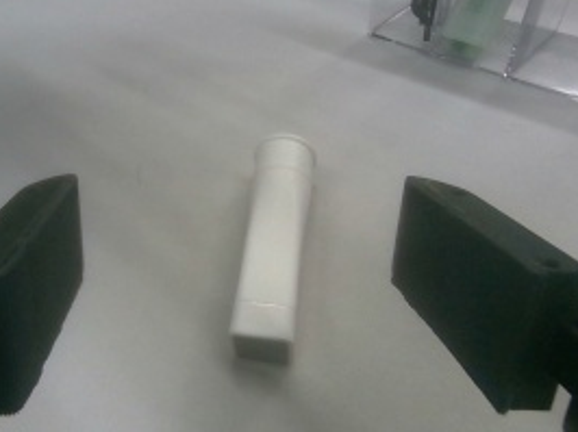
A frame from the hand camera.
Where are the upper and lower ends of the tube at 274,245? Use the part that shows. 289,136 and 258,360
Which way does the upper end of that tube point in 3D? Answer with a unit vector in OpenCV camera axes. [0.10, -0.76, 0.64]
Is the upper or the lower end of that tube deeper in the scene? upper
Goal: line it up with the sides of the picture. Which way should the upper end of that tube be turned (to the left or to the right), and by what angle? turn it 8 degrees left
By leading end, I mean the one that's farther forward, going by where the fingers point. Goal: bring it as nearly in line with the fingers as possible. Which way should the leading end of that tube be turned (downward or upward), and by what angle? turn it 28 degrees down
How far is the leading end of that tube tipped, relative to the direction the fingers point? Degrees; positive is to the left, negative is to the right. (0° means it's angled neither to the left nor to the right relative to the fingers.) -15
